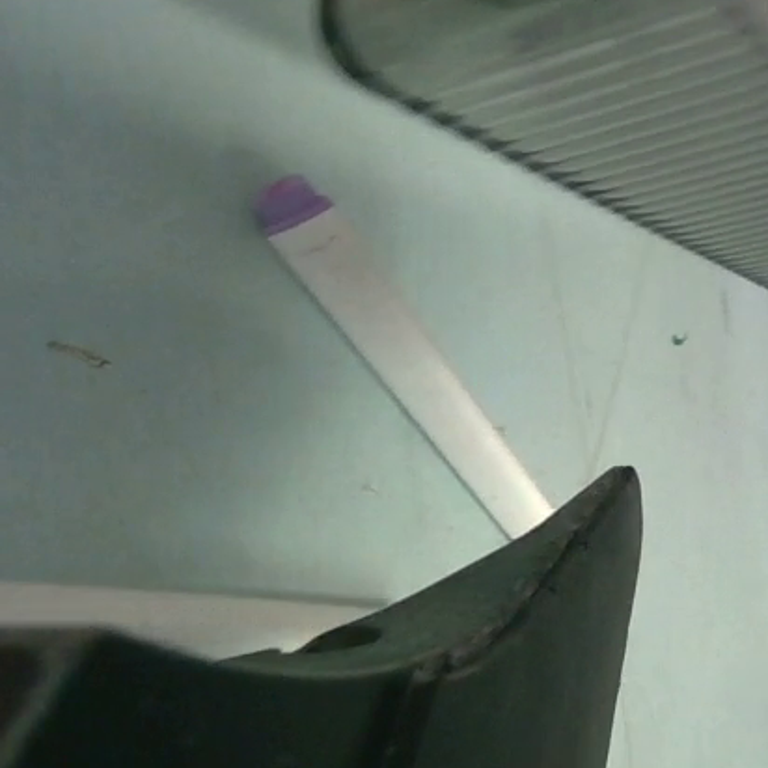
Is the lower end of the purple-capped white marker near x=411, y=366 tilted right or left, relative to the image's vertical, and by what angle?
right by 38 deg
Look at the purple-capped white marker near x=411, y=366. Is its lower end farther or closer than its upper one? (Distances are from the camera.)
farther
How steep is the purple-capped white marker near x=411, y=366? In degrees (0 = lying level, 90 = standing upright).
1 deg
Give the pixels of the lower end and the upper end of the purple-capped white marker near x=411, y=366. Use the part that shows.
x=535, y=526 and x=271, y=184
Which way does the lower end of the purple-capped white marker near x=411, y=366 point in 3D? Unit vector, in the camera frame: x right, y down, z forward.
x=0.55, y=0.75, z=0.37
